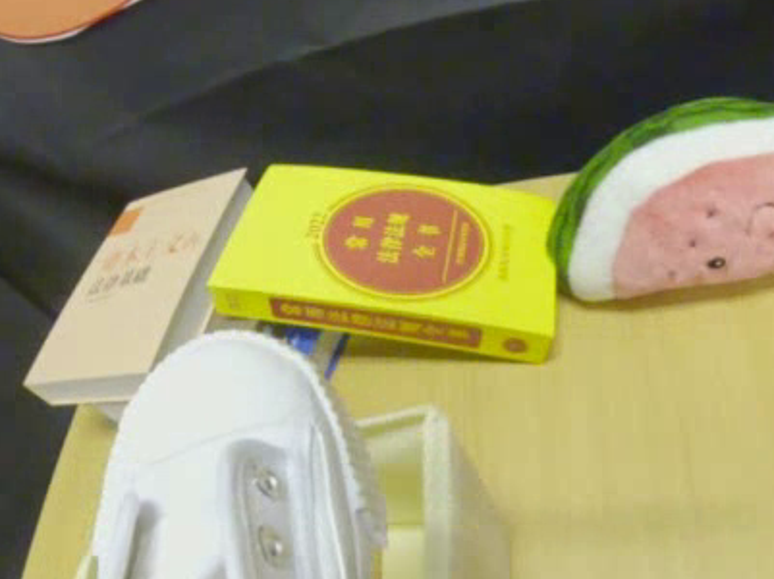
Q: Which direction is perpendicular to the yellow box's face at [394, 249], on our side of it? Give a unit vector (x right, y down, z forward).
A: (0.01, -0.63, -0.77)
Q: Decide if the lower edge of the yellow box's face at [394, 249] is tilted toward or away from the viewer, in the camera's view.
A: toward
